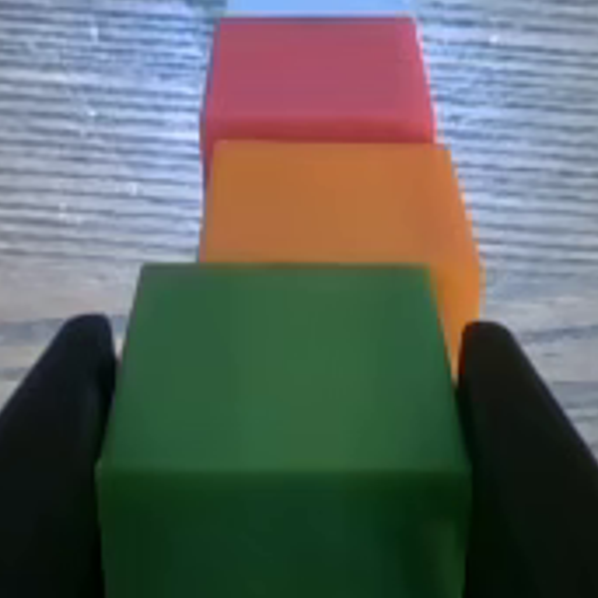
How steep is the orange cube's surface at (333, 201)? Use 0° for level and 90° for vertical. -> 85°
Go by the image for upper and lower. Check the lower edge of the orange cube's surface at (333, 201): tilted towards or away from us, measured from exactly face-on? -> Towards
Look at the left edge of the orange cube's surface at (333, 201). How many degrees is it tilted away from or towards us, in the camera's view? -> Towards by 2°
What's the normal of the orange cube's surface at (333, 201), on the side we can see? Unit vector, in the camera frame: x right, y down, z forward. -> (0.01, -0.73, -0.68)
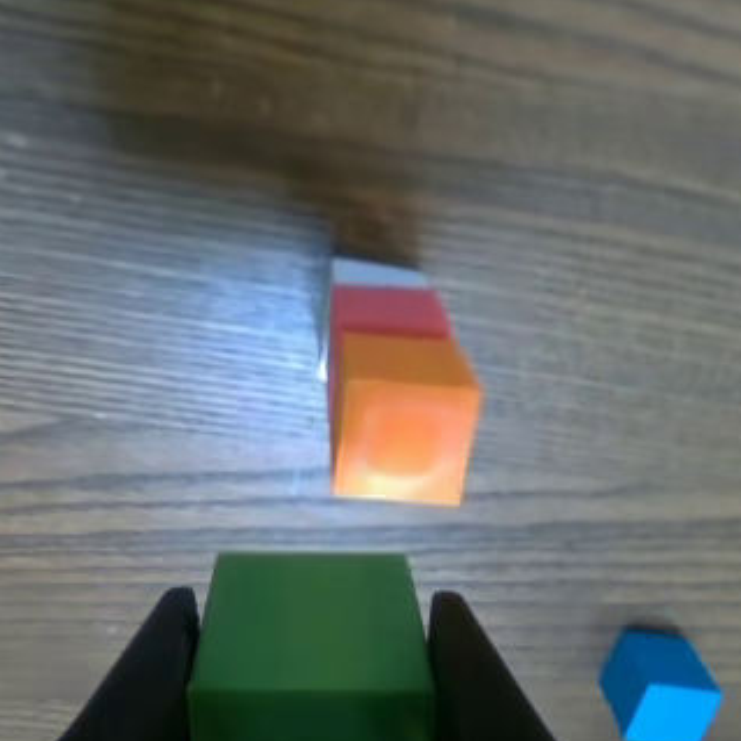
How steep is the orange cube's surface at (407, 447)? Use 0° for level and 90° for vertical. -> 3°
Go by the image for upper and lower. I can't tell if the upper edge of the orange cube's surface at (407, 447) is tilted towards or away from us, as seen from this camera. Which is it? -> Towards
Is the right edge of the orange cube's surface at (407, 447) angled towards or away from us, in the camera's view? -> Away
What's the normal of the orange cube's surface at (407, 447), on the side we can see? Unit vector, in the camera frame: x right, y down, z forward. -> (0.09, 0.33, -0.94)
